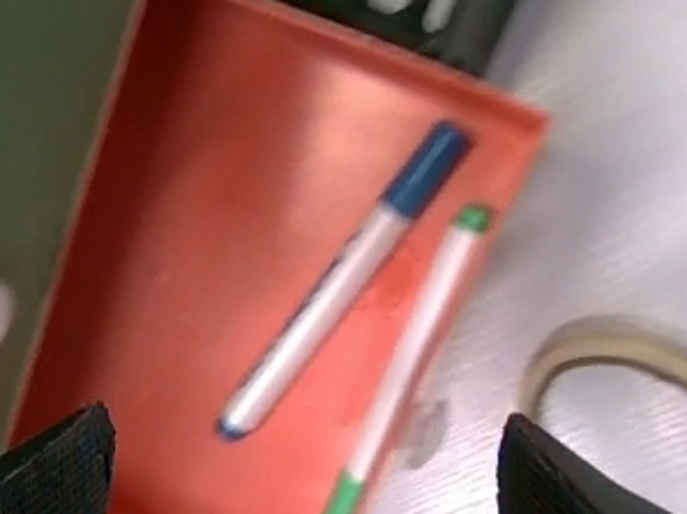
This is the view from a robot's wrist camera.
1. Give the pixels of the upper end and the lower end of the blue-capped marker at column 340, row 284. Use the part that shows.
column 459, row 128 and column 223, row 437
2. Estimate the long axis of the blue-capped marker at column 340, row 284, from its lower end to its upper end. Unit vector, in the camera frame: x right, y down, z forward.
x=0.58, y=-0.77, z=-0.27
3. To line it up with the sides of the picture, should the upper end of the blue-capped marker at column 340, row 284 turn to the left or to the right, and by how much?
Turn it to the left by 37 degrees
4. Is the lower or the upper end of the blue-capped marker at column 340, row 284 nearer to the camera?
The upper end
